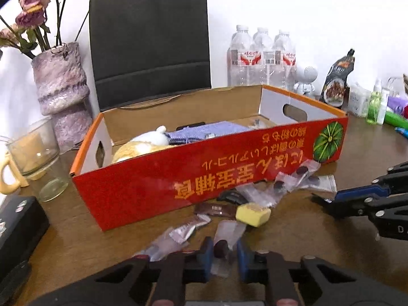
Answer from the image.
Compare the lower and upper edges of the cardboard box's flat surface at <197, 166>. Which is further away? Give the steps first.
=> Normal (right, down, forward): (0.32, 0.46, -0.83)
Result: The lower edge
